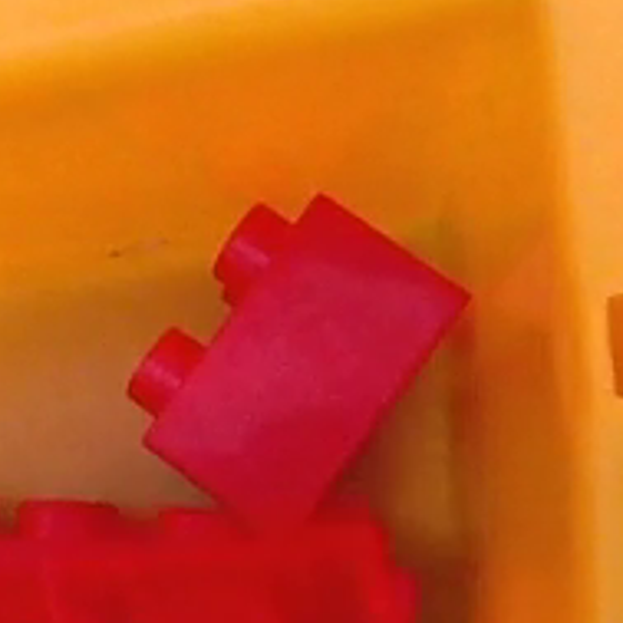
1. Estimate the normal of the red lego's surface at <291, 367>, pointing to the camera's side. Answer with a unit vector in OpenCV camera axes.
[0.02, -0.07, -1.00]
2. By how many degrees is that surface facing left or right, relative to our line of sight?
0 degrees.
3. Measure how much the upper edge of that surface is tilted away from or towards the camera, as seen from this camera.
2 degrees away from the camera.
